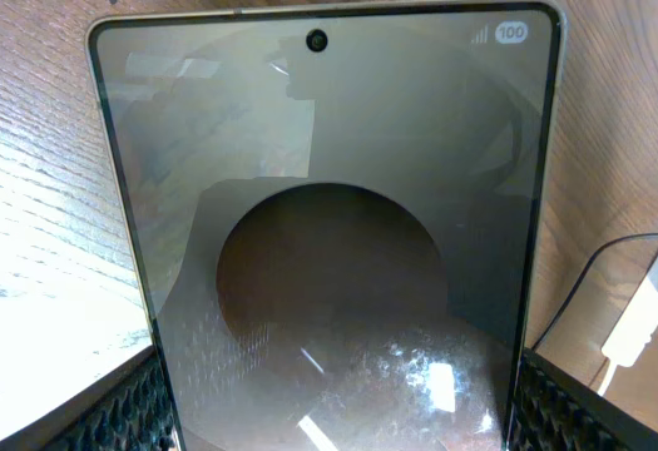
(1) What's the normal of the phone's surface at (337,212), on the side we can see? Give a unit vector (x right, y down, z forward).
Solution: (-0.08, 0.35, -0.94)
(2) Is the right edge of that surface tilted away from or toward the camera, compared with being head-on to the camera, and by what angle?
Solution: toward the camera by 4°
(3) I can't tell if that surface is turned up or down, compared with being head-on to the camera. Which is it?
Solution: down
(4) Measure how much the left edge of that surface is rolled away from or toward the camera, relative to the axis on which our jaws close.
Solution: away from the camera by 2°
